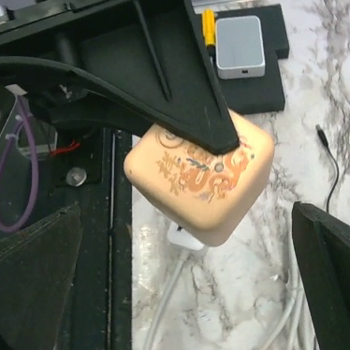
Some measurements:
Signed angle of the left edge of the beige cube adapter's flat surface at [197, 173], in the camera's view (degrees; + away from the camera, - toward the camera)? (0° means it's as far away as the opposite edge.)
5

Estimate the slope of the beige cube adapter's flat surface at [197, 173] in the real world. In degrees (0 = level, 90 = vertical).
8 deg.

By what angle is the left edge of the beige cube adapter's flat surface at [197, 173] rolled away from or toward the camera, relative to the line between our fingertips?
Away from the camera by 3 deg.

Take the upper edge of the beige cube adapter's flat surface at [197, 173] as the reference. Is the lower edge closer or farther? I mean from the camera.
Closer.

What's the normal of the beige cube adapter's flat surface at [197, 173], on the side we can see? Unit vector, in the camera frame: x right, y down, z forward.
x=-0.14, y=-0.30, z=-0.94

